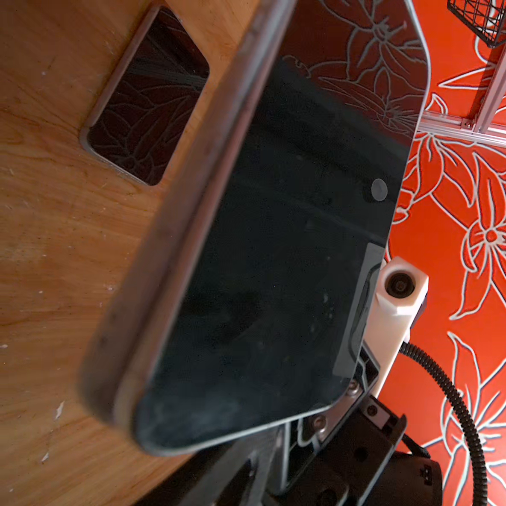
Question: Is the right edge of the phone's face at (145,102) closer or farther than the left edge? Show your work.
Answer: Normal (right, down, forward): (0.86, 0.19, -0.48)
Result: farther

